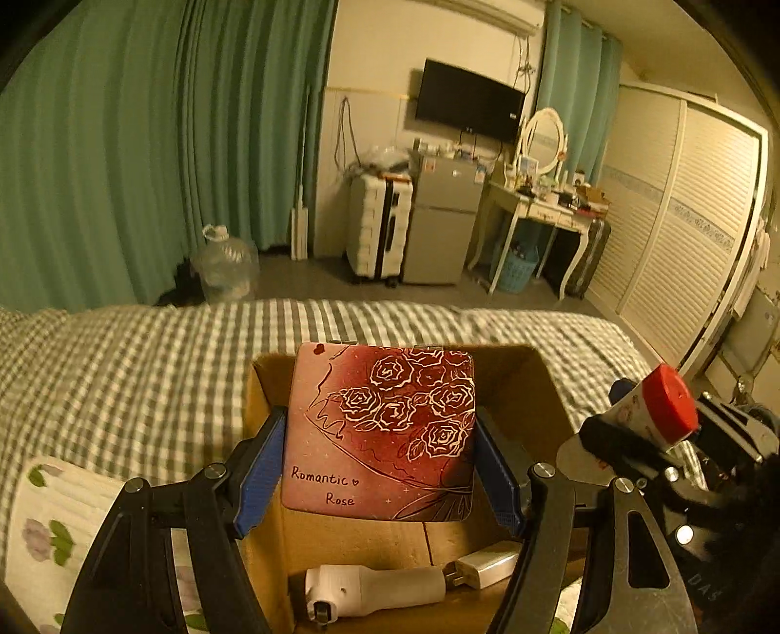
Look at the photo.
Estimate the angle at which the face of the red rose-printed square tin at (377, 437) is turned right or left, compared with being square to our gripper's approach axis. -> Left by 1 deg
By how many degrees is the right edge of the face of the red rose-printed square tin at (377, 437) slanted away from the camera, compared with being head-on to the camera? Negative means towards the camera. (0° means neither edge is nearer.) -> 0
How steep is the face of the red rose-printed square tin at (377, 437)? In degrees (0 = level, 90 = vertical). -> 27 deg
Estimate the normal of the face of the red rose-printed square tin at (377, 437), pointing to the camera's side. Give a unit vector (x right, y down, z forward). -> (0.03, -0.44, -0.90)
